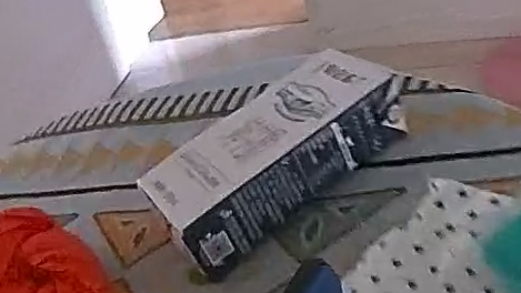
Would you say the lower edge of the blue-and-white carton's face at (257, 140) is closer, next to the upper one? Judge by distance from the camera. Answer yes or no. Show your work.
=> Normal (right, down, forward): [-0.32, -0.76, -0.57]
Result: yes
